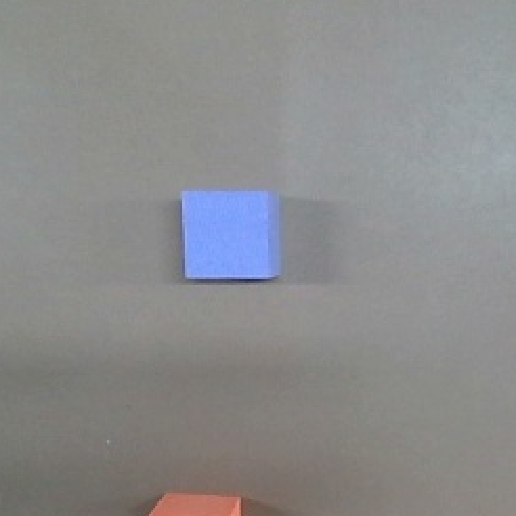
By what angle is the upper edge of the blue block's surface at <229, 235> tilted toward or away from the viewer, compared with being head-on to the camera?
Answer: toward by 2 degrees
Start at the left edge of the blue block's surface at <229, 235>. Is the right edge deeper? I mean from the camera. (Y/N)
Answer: N
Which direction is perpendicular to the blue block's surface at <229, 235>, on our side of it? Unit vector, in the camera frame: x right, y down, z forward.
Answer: (-0.17, 0.05, -0.98)
